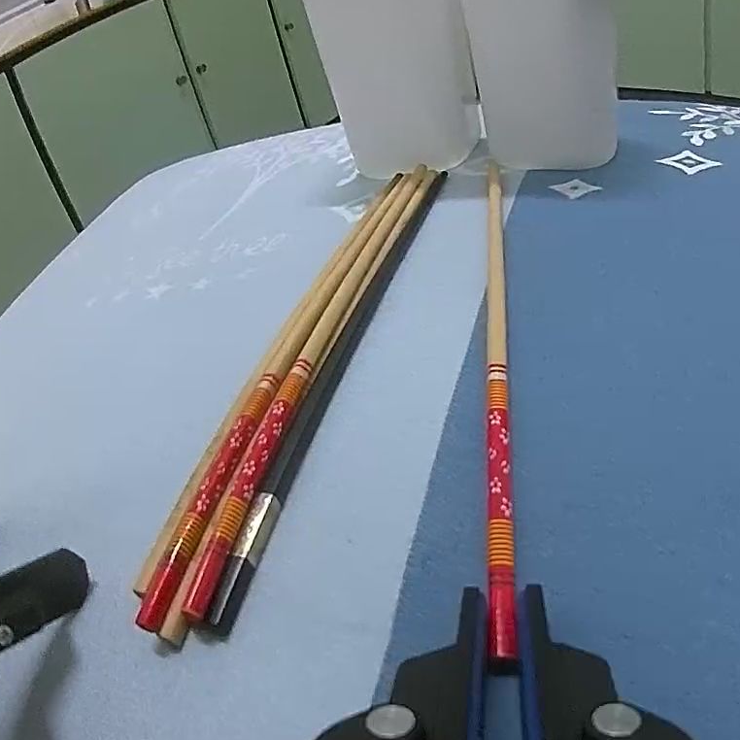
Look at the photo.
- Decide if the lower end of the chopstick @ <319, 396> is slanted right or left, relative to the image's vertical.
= left
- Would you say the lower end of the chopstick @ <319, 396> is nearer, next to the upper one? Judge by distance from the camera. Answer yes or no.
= yes
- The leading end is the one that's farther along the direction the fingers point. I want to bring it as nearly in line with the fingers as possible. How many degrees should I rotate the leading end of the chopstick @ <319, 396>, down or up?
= turn it down by 36 deg
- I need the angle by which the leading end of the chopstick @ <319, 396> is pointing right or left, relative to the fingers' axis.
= right by 12 deg
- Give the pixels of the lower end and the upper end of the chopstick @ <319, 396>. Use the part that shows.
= <216, 632> and <444, 172>
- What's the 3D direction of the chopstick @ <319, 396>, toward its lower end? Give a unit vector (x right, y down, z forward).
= (-0.30, 0.67, -0.67)
